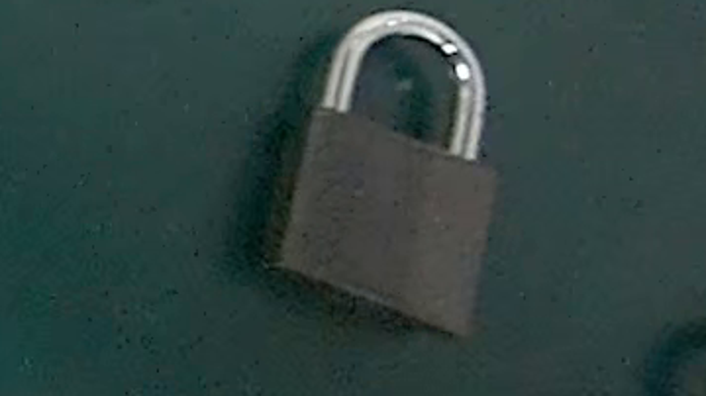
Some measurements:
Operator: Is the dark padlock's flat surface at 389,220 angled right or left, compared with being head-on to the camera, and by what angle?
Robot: Right by 30°.
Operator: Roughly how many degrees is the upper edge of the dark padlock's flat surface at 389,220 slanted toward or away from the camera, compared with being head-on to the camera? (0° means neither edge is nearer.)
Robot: Away by 5°.
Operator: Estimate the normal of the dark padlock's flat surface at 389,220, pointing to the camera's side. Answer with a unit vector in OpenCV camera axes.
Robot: x=0.48, y=-0.09, z=-0.87
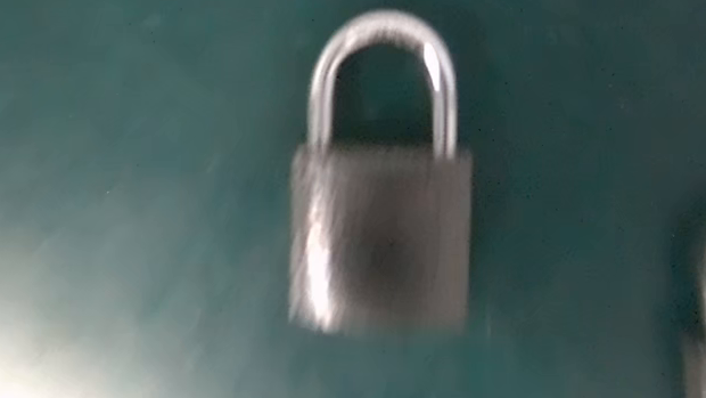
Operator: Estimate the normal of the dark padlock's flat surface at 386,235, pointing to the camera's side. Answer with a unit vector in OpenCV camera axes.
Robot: x=0.03, y=0.19, z=-0.98
